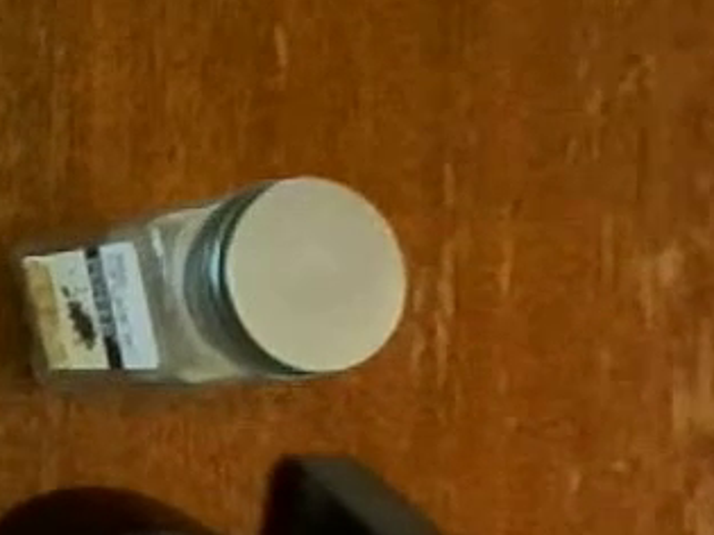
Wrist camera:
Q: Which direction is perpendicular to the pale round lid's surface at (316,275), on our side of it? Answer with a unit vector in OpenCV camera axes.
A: (0.62, -0.09, -0.78)
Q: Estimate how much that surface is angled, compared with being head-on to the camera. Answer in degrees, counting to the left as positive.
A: -37
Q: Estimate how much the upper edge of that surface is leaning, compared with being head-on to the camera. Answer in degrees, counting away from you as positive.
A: 6
